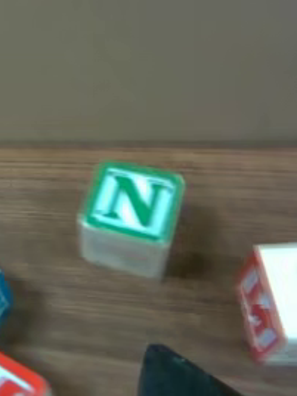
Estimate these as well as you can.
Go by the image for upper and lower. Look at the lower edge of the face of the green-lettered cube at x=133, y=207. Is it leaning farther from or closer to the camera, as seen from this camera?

closer to the camera

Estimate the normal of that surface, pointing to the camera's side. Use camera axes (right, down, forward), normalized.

(0.07, -0.52, -0.85)

